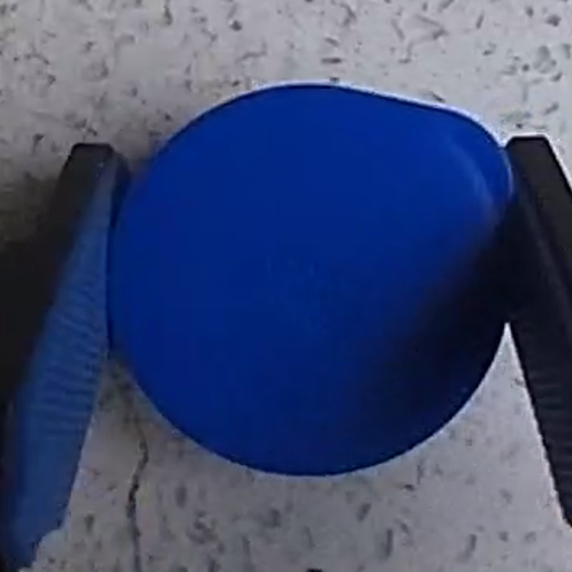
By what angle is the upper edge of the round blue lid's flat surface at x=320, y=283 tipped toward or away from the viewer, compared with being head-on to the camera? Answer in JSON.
{"direction": "toward", "degrees": 2}

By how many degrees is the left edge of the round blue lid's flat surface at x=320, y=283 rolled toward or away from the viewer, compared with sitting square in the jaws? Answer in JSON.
{"direction": "away", "degrees": 4}

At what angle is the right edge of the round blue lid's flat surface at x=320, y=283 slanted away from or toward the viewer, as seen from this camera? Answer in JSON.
{"direction": "toward", "degrees": 3}

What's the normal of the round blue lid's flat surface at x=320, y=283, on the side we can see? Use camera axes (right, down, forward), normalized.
(-0.09, 0.04, -0.99)

